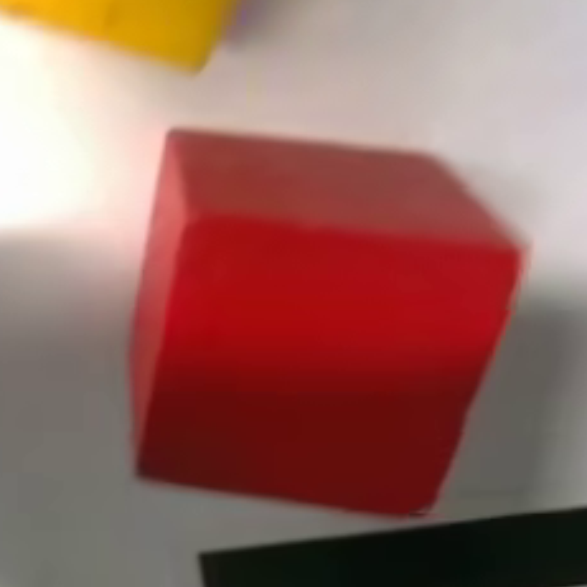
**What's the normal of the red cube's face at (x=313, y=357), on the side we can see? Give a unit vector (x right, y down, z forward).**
(0.14, 0.35, -0.92)

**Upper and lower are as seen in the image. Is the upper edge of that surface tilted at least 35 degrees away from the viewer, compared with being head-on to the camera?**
No

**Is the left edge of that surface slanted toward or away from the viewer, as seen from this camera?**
Toward

